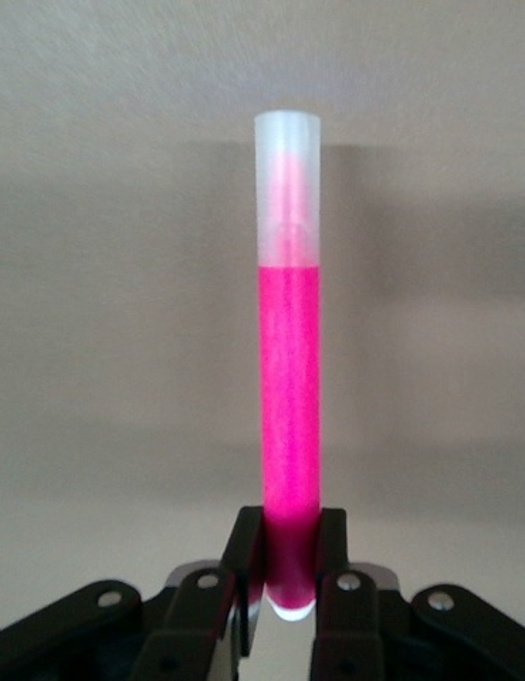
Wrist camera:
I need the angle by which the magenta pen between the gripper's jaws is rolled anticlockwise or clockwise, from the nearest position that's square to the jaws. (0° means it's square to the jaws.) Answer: clockwise by 1 degree
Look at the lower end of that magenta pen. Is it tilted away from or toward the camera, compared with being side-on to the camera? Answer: away from the camera
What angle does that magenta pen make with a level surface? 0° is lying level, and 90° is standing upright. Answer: 11 degrees
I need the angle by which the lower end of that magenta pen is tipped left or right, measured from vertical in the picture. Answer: 0 degrees
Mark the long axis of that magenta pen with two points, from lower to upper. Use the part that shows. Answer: (289, 619) and (289, 111)
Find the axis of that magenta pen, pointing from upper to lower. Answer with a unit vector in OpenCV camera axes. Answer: x=0.01, y=0.99, z=0.16
